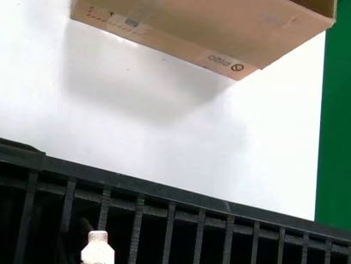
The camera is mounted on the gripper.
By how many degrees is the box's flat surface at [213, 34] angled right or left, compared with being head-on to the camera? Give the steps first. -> Normal (right, down, forward): (-0.12, 0.92, -0.37)
Result: 6° left
